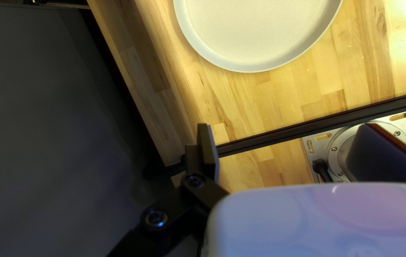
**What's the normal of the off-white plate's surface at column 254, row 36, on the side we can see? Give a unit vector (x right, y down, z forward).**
(-0.11, 0.39, -0.92)

